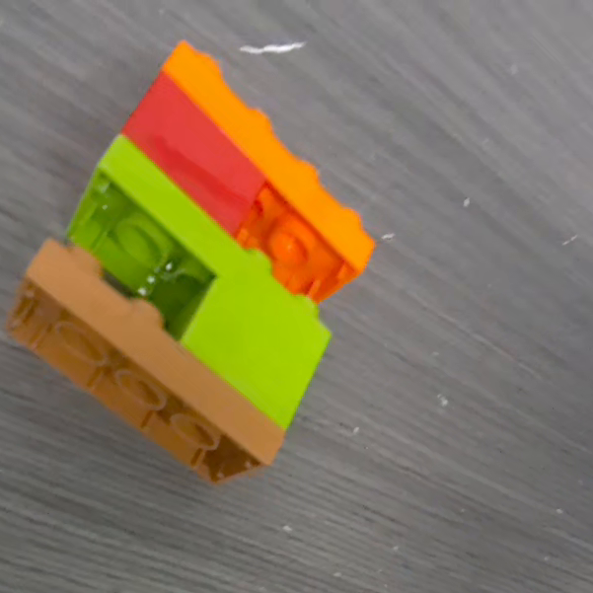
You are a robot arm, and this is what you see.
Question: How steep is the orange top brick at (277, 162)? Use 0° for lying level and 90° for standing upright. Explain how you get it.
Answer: Ends: lower (370, 260); upper (172, 52)
Axis, upper to lower (right, down, forward): (0.74, 0.62, 0.25)
Up: (0.54, -0.36, -0.76)
Result: 1 deg

